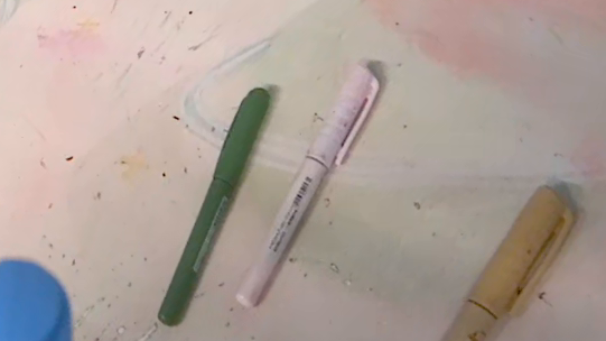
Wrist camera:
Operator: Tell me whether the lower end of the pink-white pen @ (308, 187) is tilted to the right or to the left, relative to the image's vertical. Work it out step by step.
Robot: Ends: lower (244, 306); upper (373, 68)
Result: left
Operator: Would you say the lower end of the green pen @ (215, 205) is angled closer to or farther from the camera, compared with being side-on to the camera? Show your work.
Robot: Ends: lower (167, 325); upper (262, 86)
Axis, upper to lower (right, down, forward): [-0.34, 0.87, -0.35]
Result: closer
